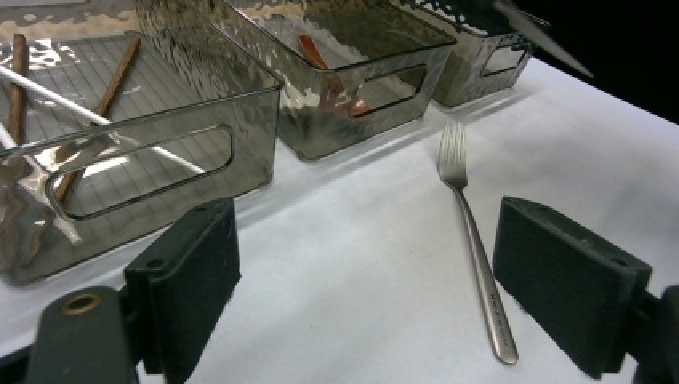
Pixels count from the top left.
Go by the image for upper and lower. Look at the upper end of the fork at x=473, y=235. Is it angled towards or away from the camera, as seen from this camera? Away from the camera
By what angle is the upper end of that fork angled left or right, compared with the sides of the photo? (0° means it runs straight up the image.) 16° left
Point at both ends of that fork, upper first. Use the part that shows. x=441, y=123 and x=509, y=364
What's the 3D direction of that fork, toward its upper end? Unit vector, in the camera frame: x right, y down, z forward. (0.04, -0.71, 0.70)
